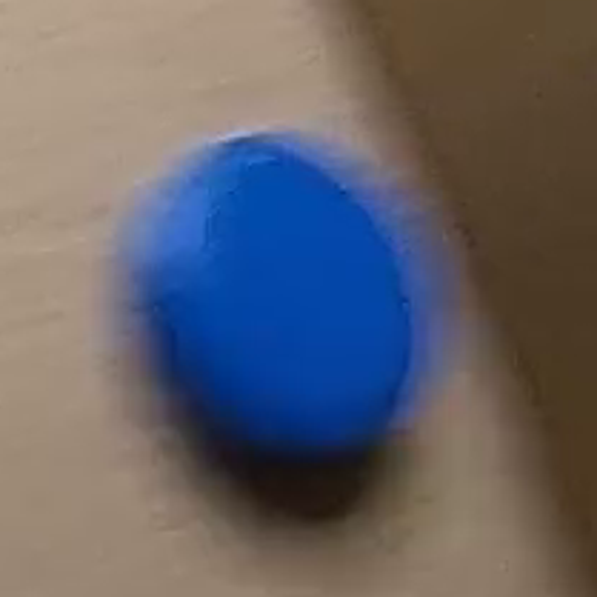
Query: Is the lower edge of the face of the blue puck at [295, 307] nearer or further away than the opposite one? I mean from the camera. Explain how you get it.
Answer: Normal (right, down, forward): (0.54, -0.39, -0.75)
Result: Nearer
